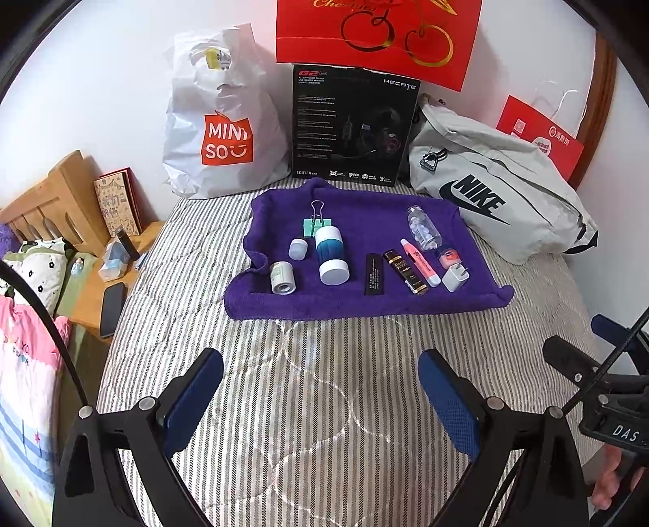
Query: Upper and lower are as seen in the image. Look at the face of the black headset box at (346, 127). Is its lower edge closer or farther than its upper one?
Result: Farther.
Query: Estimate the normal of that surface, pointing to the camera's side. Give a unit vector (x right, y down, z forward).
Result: x=-0.02, y=0.78, z=-0.63
